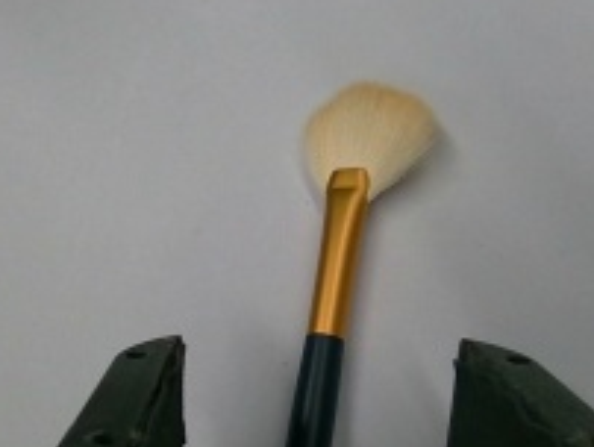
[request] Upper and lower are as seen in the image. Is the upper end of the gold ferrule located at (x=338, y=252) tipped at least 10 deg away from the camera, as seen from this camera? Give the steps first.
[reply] Ends: upper (x=351, y=167); lower (x=326, y=335)
Axis, lower to upper (right, down, forward): [0.15, -0.90, 0.41]
Result: Yes
